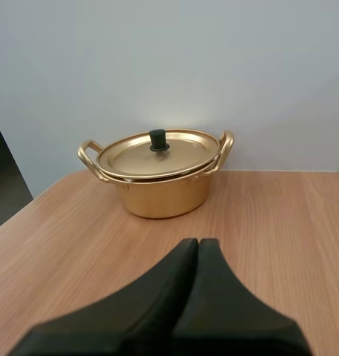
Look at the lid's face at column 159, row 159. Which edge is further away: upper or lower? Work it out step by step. Normal (right, down, forward): x=-0.15, y=-0.88, z=-0.45
Result: Upper
